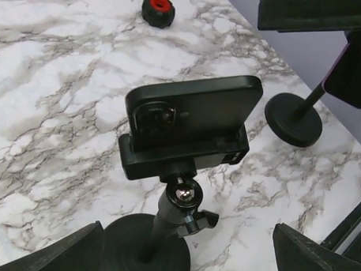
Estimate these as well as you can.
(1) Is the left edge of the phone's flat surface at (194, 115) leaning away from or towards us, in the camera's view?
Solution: towards us
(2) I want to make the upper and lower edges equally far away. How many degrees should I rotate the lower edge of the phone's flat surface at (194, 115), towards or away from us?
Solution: turn it 62° towards us
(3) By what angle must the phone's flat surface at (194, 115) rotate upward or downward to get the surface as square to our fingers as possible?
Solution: turn it 26° upward
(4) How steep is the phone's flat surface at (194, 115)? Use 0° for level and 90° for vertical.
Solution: 82°
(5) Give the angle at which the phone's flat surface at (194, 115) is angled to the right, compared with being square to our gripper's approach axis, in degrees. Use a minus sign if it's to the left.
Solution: 15
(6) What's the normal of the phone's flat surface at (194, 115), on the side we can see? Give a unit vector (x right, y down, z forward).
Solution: x=0.21, y=0.88, z=-0.42
